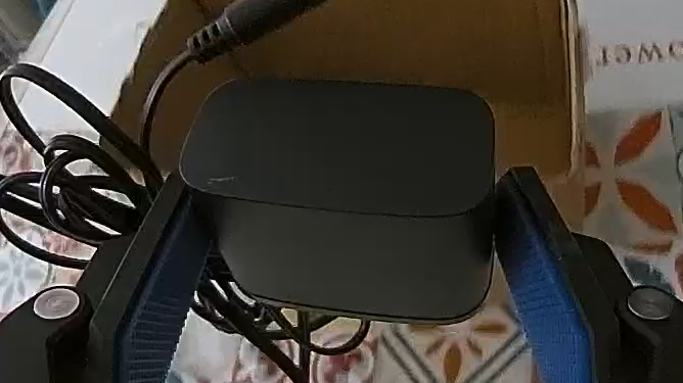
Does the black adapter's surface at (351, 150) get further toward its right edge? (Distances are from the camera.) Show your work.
Normal (right, down, forward): [-0.14, -0.42, -0.90]
Result: No.

